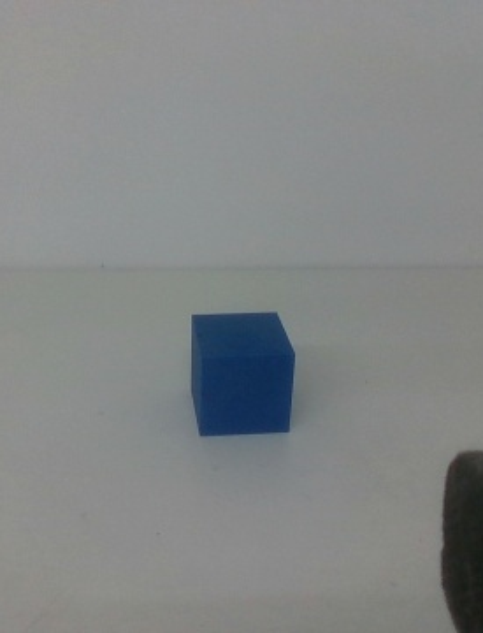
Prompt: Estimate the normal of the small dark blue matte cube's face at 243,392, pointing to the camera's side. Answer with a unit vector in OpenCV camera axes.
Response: (0.13, 0.55, -0.83)

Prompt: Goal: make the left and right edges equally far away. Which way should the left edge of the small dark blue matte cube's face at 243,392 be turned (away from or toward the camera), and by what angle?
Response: Turn it 9 deg away from the camera.

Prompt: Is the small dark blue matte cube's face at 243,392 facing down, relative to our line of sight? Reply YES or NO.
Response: YES

